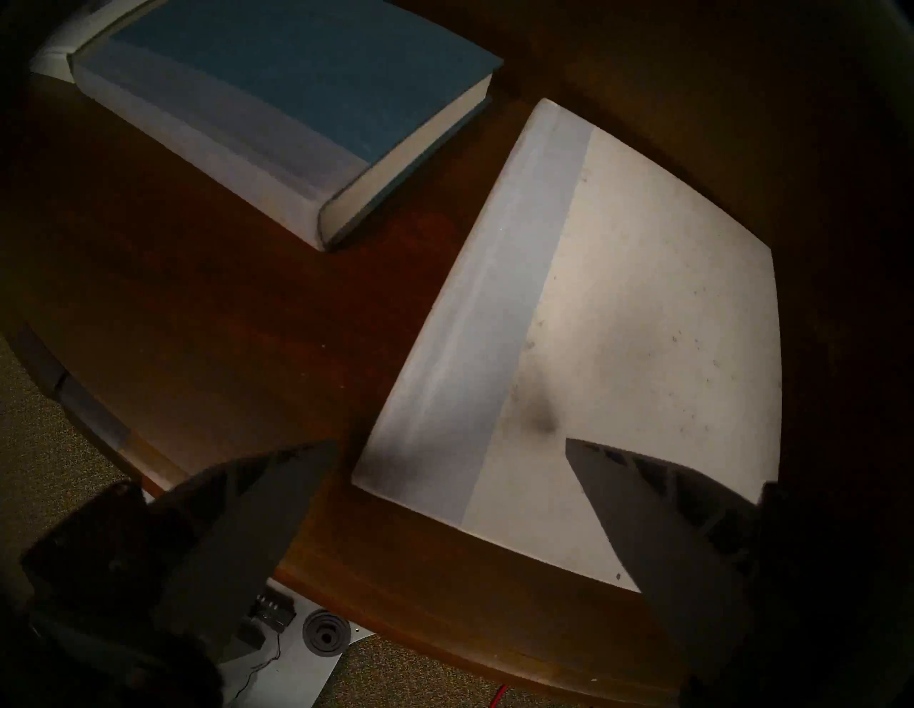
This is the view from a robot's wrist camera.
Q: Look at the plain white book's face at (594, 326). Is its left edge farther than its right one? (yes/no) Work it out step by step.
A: Normal (right, down, forward): x=0.22, y=-0.28, z=-0.93
Result: no
